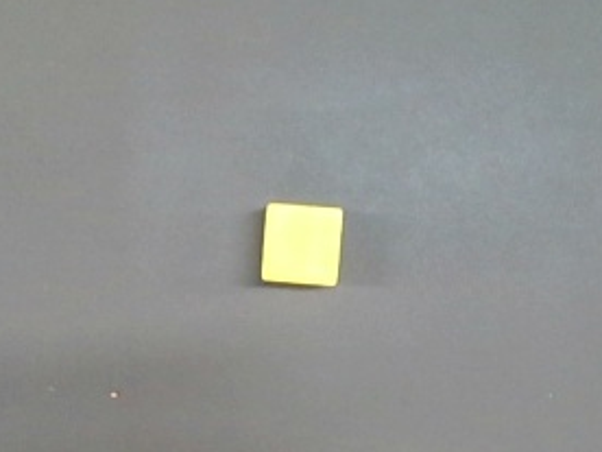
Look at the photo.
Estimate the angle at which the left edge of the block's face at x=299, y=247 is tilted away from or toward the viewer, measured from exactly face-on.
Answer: 1 degree toward.
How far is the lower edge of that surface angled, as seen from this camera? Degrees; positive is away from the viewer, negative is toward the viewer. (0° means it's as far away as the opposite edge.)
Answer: -2
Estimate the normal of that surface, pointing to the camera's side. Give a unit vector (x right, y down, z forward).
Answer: (0.01, -0.06, -1.00)
